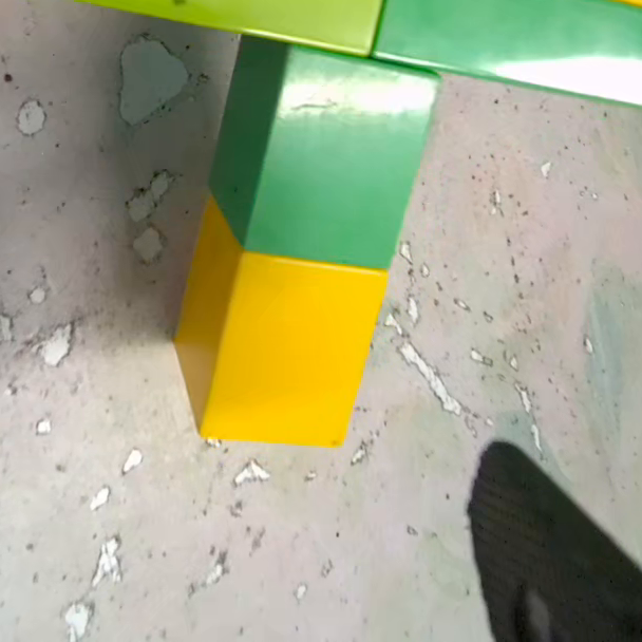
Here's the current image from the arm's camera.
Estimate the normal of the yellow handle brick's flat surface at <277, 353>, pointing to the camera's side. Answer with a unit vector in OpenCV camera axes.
x=0.33, y=0.52, z=-0.78
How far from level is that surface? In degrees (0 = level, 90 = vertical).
28 degrees
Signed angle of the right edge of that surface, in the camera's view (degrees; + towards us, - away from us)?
-20
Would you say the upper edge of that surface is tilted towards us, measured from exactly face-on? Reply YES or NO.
YES
